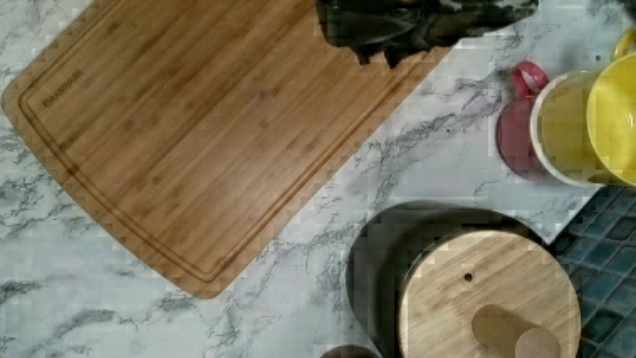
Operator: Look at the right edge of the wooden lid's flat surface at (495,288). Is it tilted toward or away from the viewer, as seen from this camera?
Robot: Away.
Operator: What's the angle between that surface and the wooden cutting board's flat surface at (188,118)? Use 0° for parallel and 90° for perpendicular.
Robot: 4°.
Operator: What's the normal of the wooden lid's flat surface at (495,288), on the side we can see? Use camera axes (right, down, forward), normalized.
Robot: [0.15, -0.04, -0.99]
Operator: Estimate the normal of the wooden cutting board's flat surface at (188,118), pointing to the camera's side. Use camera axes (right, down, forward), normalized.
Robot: [0.11, 0.02, -0.99]
